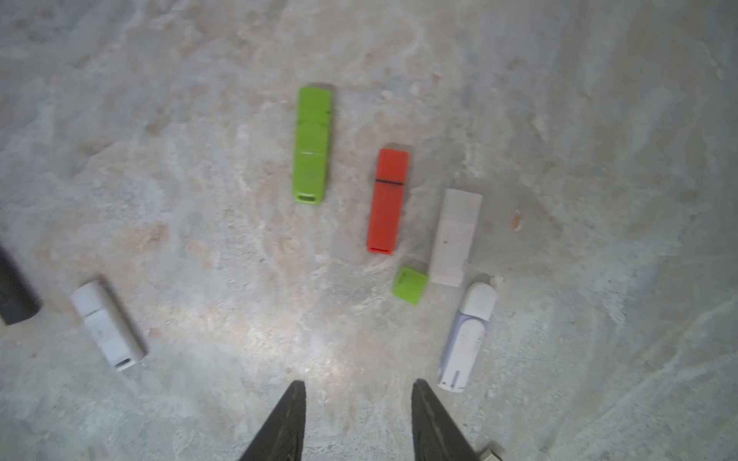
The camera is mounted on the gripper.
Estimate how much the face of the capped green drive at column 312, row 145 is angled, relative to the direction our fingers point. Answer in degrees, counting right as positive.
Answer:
0
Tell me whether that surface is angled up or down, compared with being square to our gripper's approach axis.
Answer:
Up
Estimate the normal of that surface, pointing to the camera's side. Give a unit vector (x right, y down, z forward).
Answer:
[0.03, 0.11, -0.99]
